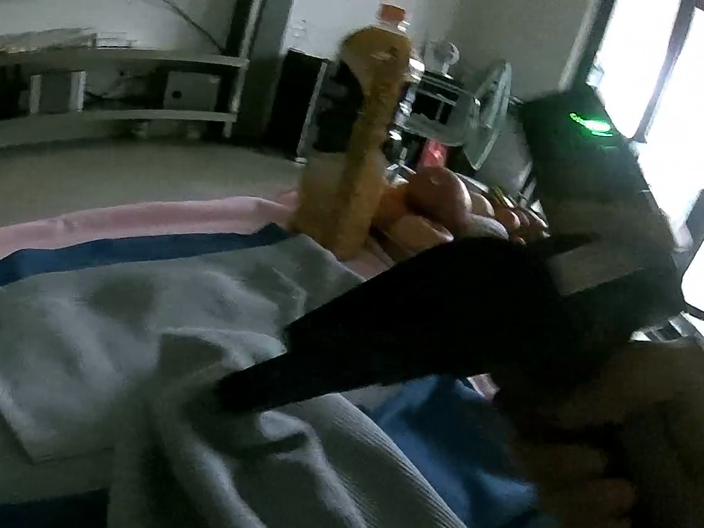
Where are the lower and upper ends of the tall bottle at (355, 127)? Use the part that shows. (321, 254) and (387, 4)
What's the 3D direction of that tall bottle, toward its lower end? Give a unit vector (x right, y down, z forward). x=-0.28, y=0.88, z=0.39
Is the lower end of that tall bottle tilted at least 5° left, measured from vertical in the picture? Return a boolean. true
